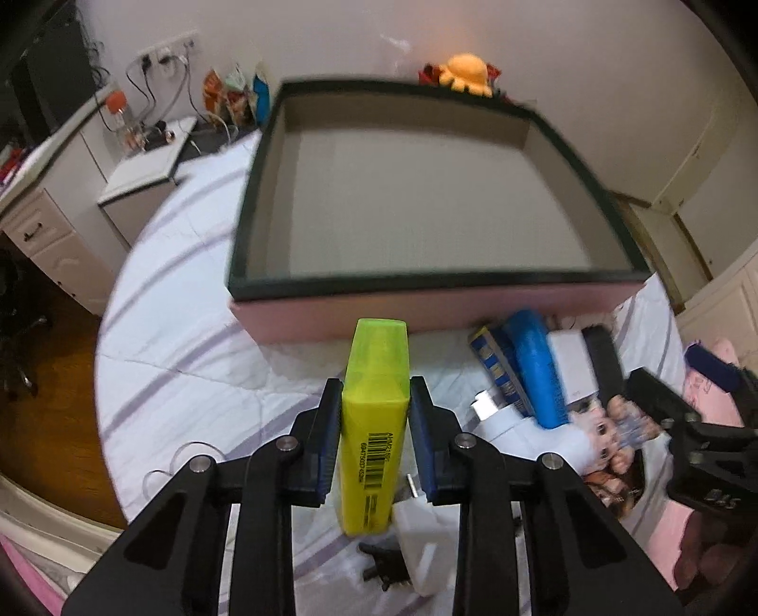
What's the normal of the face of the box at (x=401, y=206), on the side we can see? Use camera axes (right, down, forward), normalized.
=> x=0.12, y=-0.43, z=-0.89
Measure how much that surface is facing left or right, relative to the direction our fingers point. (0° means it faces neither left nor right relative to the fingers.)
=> right by 6°
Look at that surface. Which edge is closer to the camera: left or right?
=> the left edge
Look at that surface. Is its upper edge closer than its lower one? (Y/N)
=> N
